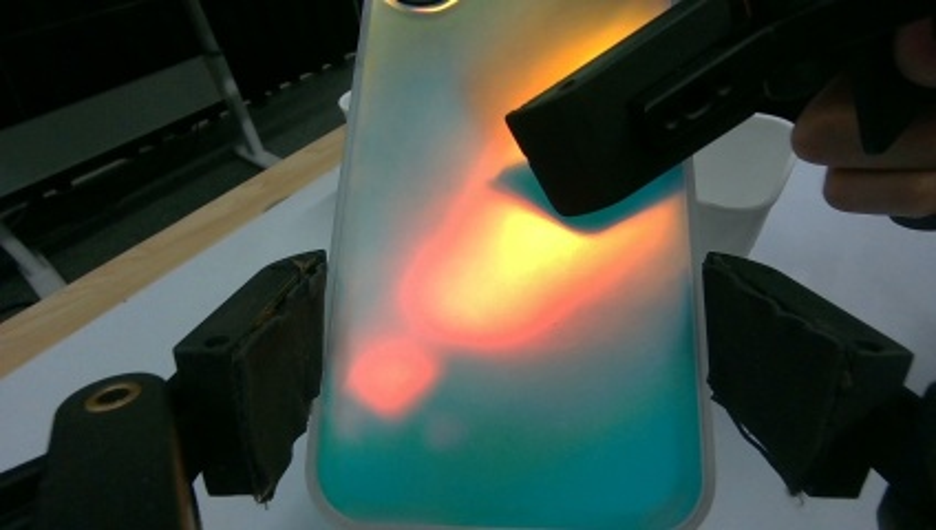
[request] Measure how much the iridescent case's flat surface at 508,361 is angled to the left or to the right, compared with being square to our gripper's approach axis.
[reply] 0°.
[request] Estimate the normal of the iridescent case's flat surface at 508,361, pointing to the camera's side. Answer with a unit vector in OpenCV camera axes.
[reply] [-0.01, -0.15, -0.99]
